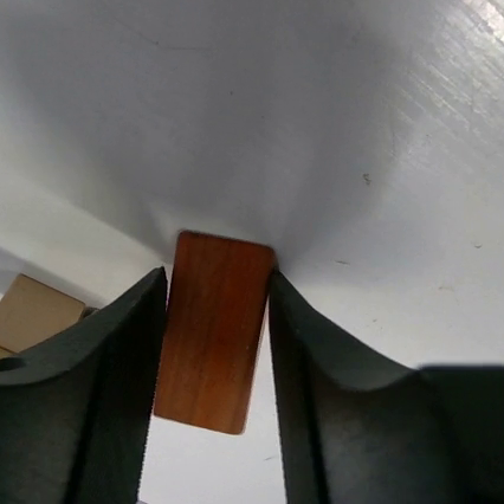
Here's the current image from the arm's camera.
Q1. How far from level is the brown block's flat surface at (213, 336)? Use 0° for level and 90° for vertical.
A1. 47°.

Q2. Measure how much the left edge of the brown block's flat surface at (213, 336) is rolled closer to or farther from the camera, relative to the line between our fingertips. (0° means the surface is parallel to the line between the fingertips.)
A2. 6° farther.

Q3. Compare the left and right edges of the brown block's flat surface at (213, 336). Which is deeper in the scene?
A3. Left.

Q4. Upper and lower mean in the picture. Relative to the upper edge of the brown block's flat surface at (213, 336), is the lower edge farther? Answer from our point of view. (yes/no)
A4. Yes.

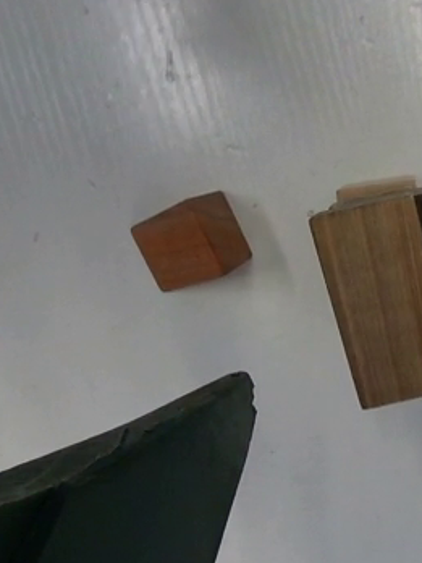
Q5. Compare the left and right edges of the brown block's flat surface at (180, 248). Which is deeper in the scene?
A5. Left.

